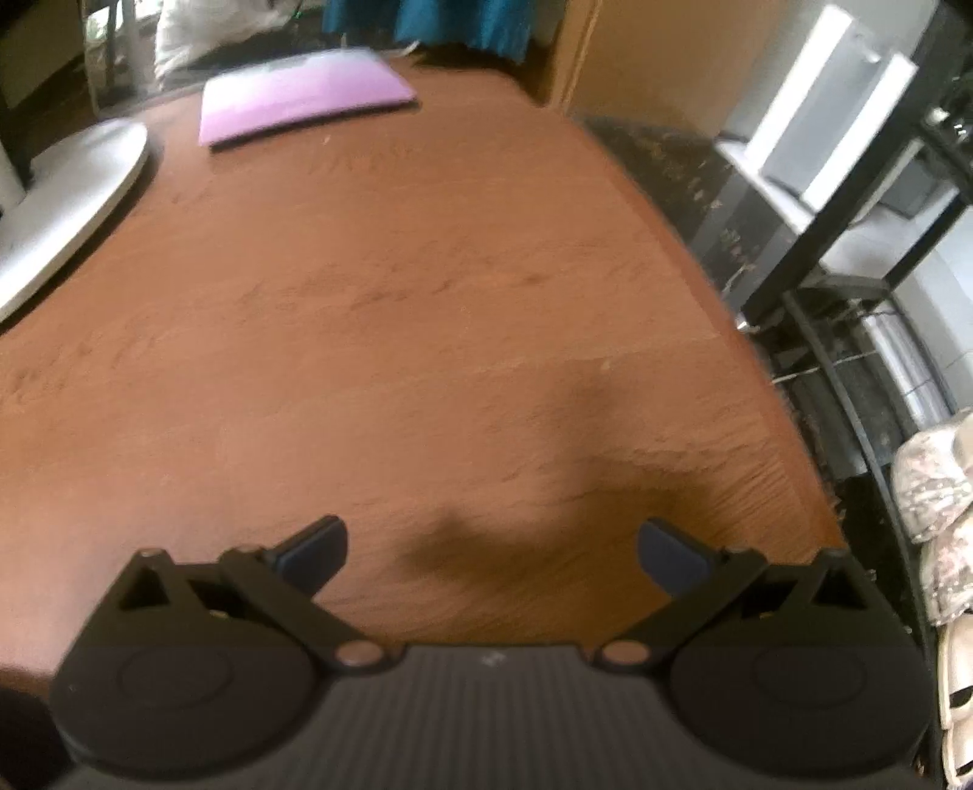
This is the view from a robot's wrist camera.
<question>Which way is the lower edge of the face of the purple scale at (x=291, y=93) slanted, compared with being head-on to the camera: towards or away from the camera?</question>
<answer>towards</answer>
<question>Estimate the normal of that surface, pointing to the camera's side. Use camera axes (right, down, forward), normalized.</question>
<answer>x=0.17, y=-0.49, z=-0.86</answer>
